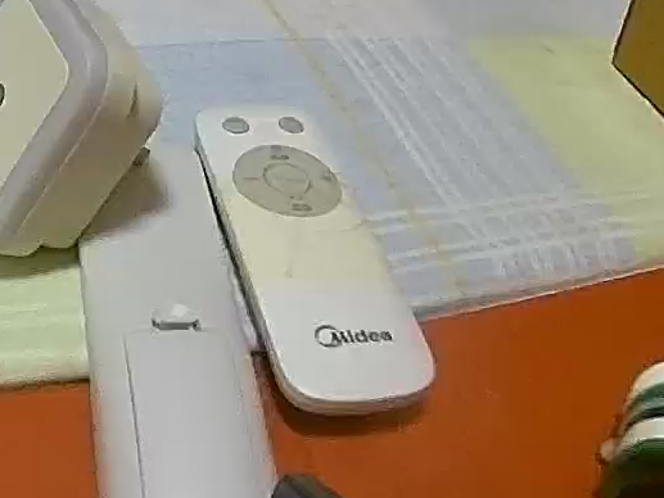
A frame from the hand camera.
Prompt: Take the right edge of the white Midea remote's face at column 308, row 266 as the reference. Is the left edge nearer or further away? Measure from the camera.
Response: Nearer

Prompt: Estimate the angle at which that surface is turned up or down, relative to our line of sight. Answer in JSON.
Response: {"direction": "up", "degrees": 46}

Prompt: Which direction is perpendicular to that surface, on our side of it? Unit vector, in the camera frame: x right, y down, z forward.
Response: (0.24, -0.72, -0.65)

